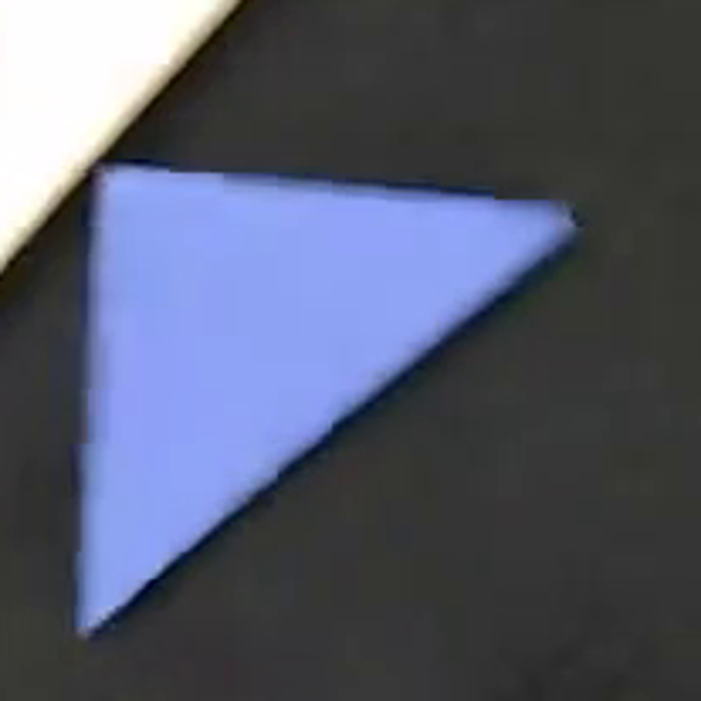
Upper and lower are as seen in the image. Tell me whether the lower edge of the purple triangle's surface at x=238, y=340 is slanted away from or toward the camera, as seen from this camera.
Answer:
Away from the camera.
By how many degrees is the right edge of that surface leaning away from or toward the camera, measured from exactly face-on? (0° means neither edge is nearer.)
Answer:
6 deg away from the camera.
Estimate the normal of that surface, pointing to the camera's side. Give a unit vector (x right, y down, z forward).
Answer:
x=0.17, y=0.19, z=-0.97
